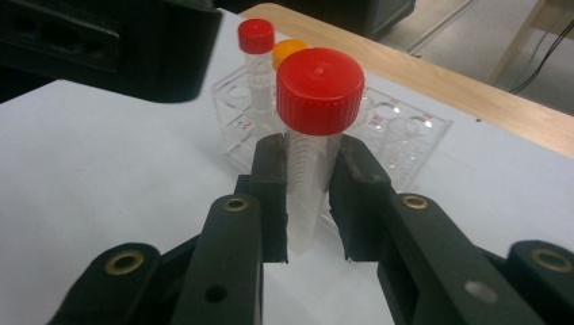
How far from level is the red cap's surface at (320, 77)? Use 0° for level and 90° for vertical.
4 degrees
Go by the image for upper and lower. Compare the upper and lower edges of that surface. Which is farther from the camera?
Upper
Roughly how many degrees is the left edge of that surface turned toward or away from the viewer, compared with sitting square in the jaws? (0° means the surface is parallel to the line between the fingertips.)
1 degree away
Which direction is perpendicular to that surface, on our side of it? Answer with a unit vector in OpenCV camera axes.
(-0.02, -0.56, -0.83)
